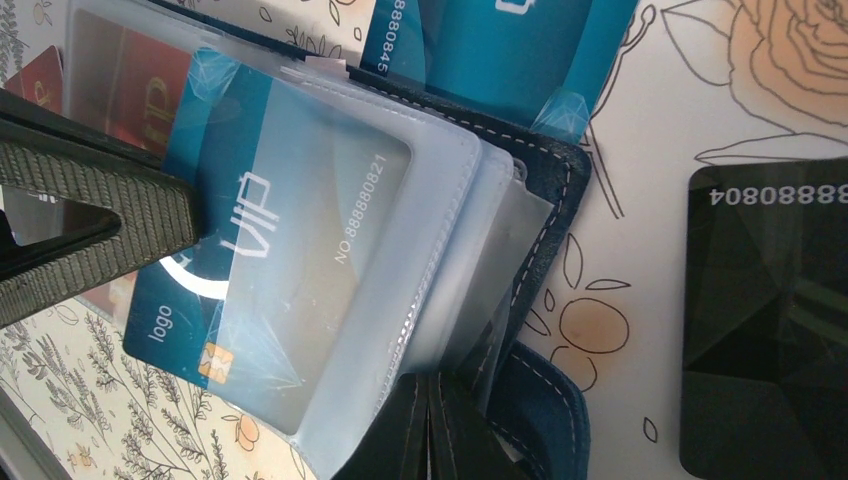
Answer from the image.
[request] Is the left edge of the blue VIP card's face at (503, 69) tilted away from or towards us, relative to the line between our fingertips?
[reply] away from us
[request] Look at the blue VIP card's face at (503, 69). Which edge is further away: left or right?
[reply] the left edge
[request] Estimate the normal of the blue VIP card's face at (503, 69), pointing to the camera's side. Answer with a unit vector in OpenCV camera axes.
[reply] [-0.48, 0.11, -0.87]
